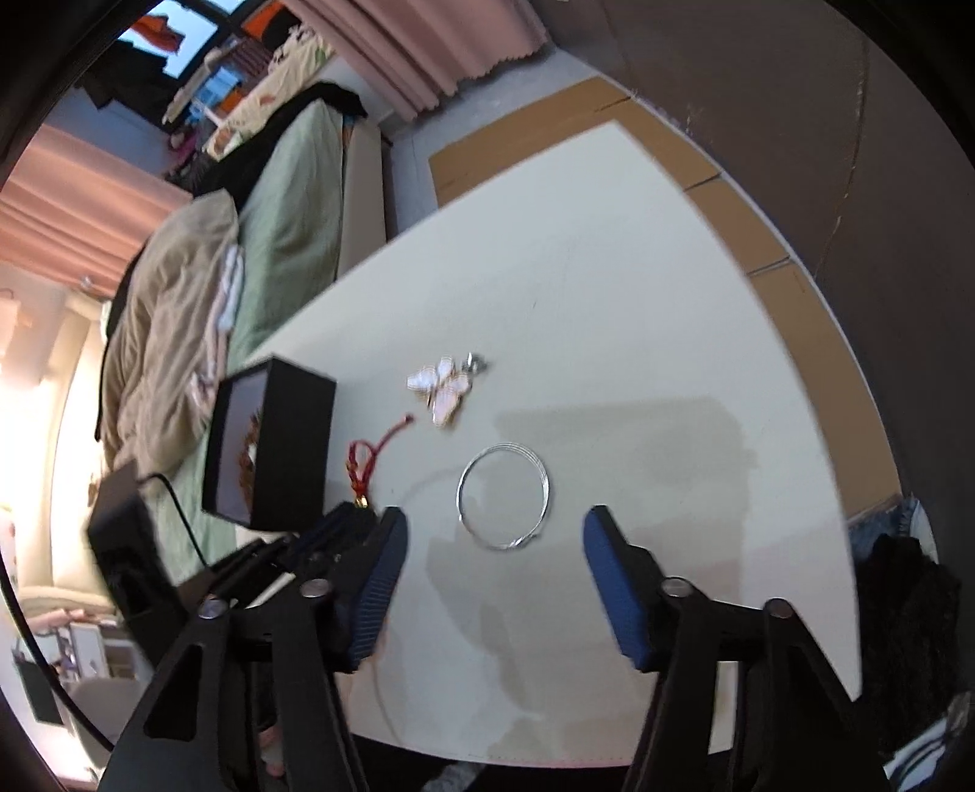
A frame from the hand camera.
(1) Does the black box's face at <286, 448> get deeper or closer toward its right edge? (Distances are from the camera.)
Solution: Deeper
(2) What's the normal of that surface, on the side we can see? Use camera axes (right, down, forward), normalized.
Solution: [0.88, -0.09, -0.47]
